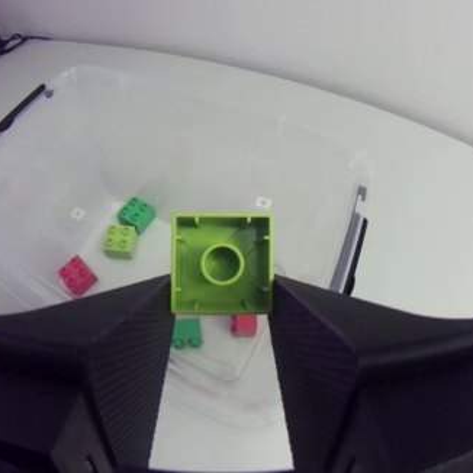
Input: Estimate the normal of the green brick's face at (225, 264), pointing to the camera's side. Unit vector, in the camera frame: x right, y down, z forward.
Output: (0.08, -0.21, -0.98)
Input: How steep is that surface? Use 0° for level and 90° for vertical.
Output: 17°
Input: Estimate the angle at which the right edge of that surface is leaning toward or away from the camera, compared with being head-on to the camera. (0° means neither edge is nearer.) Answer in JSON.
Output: {"direction": "away", "degrees": 3}
